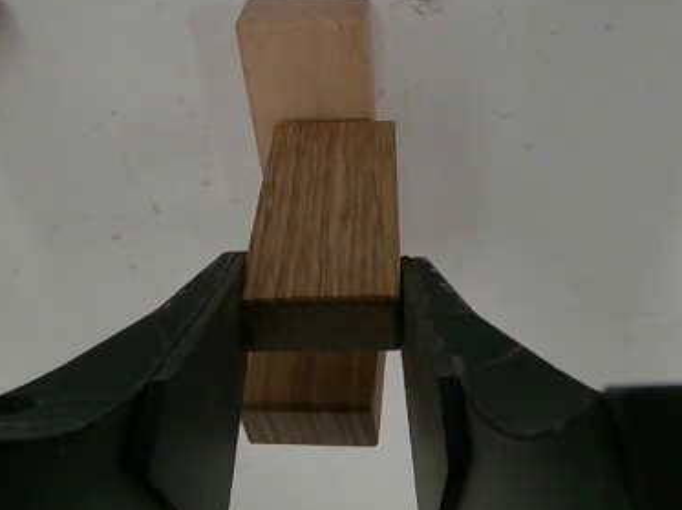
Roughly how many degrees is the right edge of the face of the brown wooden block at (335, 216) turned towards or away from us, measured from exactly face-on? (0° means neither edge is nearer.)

towards us by 3 degrees

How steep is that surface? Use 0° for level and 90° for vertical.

89 degrees

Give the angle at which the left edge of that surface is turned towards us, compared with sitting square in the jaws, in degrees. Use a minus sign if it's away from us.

-1

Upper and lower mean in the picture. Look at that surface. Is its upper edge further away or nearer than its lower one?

further away

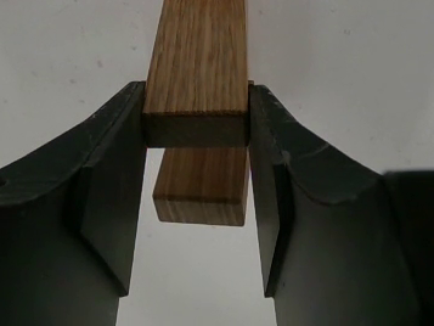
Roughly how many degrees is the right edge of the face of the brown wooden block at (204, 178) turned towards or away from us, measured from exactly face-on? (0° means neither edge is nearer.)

towards us by 7 degrees

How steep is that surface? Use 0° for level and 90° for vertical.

79 degrees

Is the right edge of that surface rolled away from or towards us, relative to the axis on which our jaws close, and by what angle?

towards us by 4 degrees

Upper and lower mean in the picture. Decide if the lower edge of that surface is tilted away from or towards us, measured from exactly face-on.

towards us

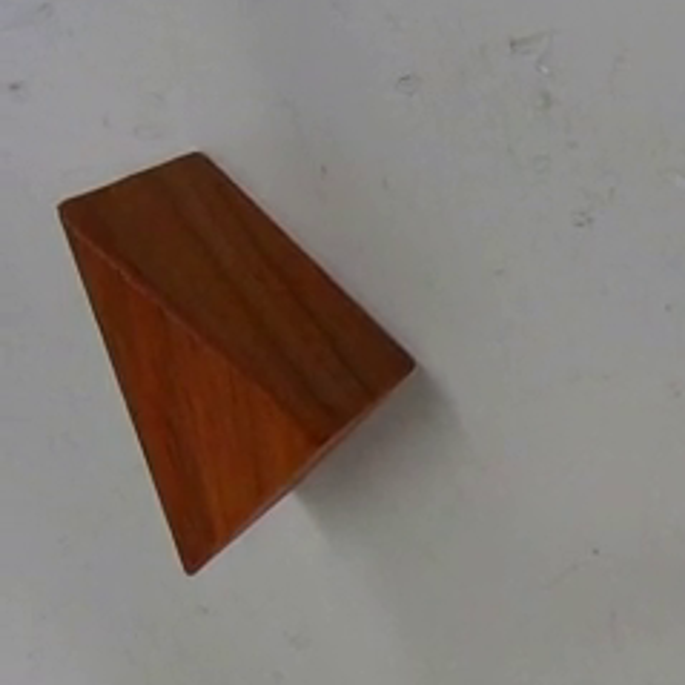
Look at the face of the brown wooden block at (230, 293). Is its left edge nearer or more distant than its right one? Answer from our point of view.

nearer

